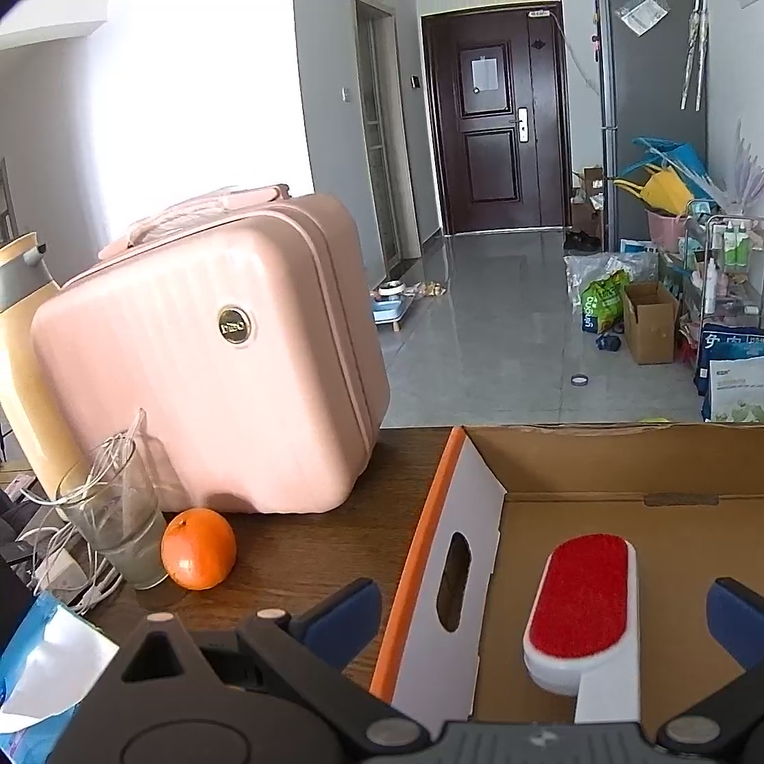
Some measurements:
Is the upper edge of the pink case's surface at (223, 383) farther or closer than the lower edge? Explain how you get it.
Normal (right, down, forward): x=-0.24, y=0.50, z=-0.83
Result: closer

